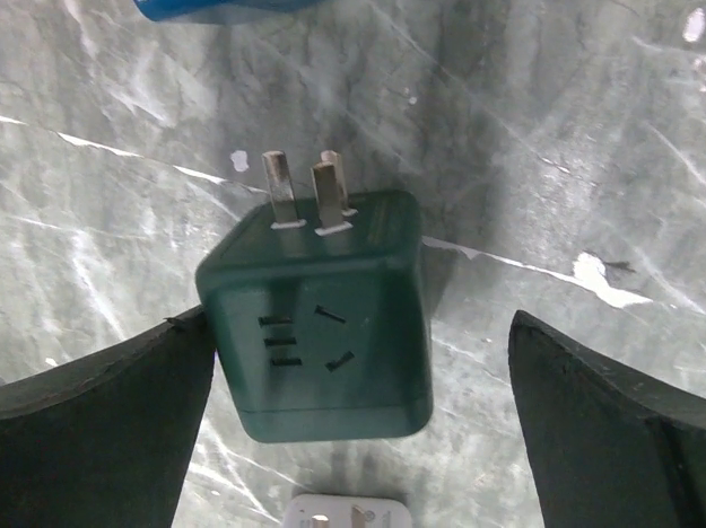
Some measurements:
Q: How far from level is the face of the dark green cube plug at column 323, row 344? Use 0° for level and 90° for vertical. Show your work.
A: Normal (right, down, forward): x=-0.10, y=0.41, z=-0.91
Up: x=-0.12, y=0.43, z=-0.90
Result: 2°
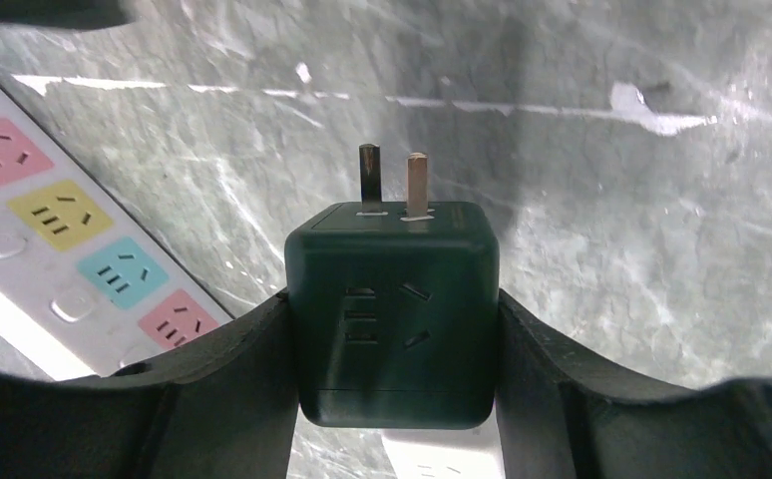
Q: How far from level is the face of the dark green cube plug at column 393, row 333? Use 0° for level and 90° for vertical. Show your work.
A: Normal (right, down, forward): x=-0.13, y=0.21, z=-0.97
Up: x=-0.35, y=0.49, z=-0.80
Result: 23°
